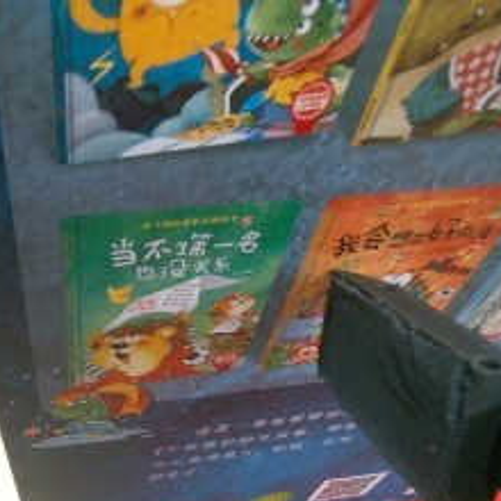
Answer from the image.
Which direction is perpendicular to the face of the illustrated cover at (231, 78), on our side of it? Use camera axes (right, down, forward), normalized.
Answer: [0.35, 0.66, -0.67]
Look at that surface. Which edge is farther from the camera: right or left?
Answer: Right
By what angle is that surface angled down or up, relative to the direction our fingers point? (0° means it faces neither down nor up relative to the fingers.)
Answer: Down by 26 degrees
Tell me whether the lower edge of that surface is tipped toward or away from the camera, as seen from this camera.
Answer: Away
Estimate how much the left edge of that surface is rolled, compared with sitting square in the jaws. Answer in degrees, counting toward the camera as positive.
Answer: 8
